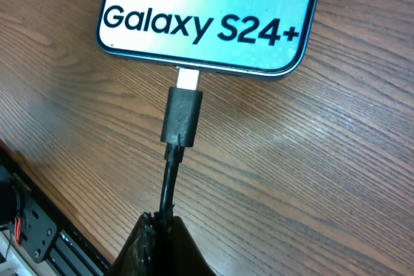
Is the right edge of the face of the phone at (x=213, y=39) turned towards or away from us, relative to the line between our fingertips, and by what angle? 11° towards
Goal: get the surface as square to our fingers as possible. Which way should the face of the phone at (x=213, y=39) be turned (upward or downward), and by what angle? turn it 20° down
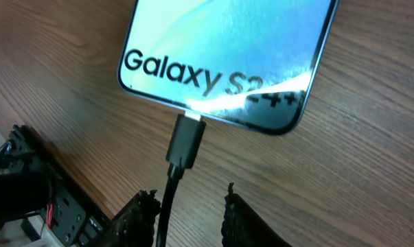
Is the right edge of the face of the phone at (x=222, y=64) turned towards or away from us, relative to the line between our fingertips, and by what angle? 16° towards
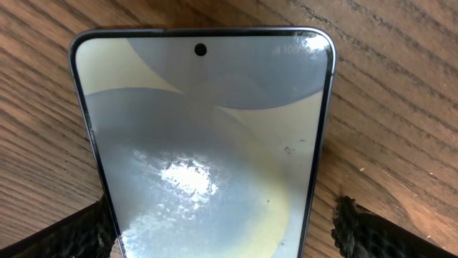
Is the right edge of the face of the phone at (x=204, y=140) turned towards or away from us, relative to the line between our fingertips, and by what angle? 1° away
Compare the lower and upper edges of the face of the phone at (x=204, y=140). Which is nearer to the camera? upper
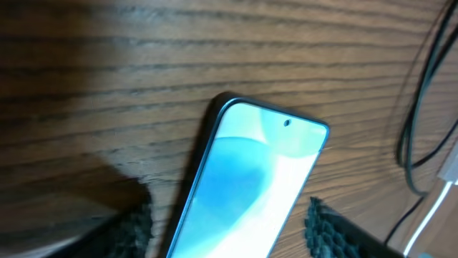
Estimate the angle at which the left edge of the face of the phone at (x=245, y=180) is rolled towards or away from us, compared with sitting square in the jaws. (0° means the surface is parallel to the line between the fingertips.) 29° towards
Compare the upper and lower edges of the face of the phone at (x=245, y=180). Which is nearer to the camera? upper
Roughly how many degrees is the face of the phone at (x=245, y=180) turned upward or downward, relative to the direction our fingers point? 1° up
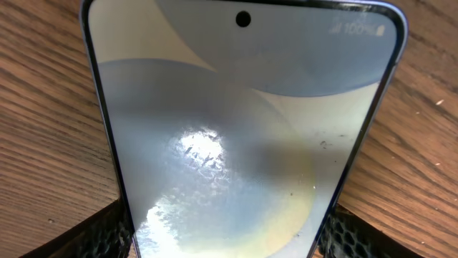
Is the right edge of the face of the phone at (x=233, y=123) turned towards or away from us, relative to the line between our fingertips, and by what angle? 2° towards
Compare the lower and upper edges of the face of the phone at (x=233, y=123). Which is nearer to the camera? upper
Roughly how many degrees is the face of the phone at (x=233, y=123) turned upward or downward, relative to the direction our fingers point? 5° down
